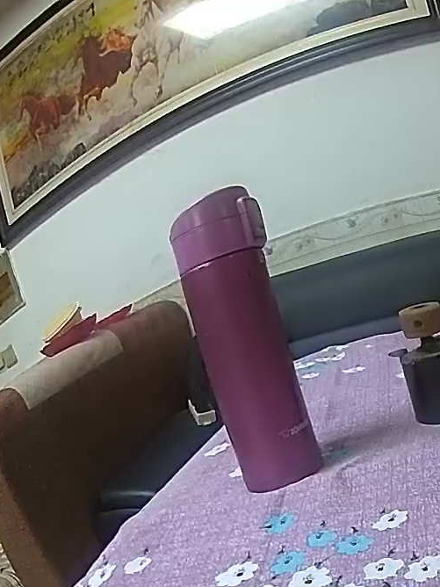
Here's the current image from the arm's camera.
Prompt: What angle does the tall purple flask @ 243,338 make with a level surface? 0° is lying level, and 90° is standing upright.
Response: 84 deg.

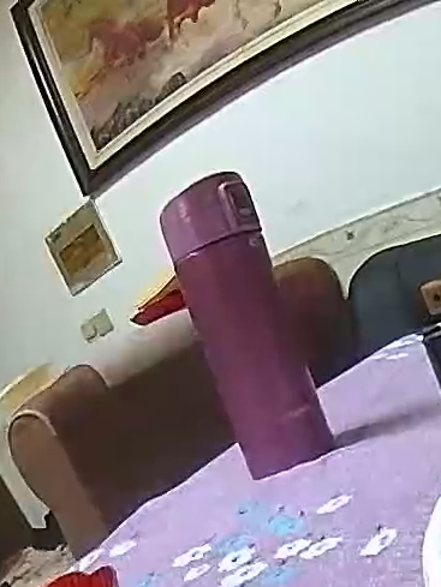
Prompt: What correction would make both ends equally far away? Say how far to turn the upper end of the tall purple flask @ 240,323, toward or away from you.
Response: Turn it toward me by 3 deg.

